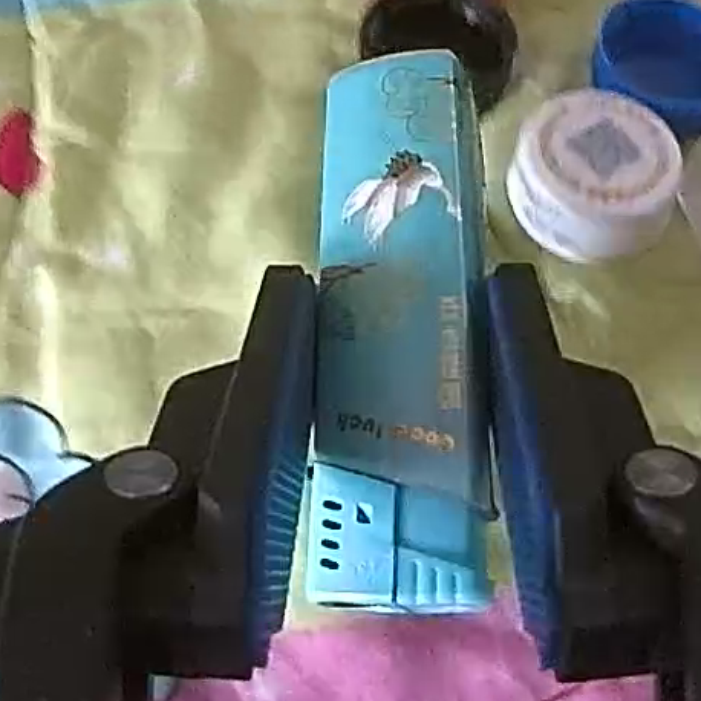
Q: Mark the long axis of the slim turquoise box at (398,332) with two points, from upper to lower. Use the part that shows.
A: (402,51) and (393,610)
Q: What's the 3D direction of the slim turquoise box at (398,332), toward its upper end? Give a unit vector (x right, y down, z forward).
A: [0.04, -0.90, 0.42]
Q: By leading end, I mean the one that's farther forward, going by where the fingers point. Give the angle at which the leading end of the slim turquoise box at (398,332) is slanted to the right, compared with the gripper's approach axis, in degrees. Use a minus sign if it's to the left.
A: 1
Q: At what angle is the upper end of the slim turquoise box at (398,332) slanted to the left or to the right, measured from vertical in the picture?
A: 1 degree right
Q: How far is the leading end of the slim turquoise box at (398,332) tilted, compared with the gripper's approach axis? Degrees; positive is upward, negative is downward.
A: 31
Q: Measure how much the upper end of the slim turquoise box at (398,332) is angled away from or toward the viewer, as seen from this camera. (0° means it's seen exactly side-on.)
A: 29 degrees away
